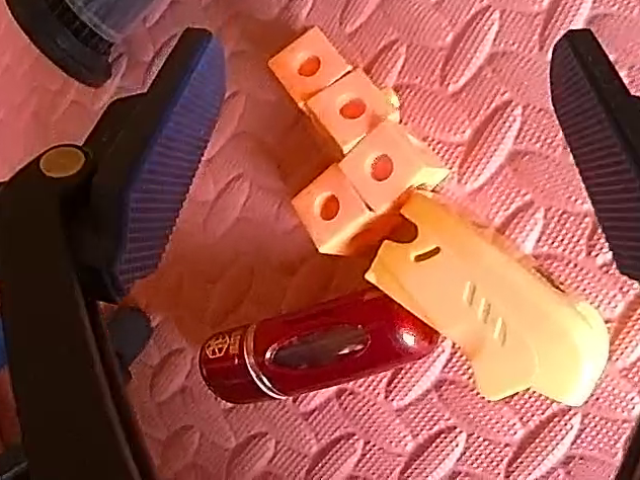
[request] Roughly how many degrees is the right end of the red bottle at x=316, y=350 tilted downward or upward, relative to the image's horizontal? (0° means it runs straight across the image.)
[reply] upward by 16 degrees
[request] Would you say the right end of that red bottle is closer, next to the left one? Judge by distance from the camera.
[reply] yes
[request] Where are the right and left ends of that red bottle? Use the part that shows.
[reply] x=429, y=311 and x=201, y=378
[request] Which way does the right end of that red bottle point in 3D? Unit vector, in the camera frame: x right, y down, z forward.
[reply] (0.83, -0.37, -0.41)
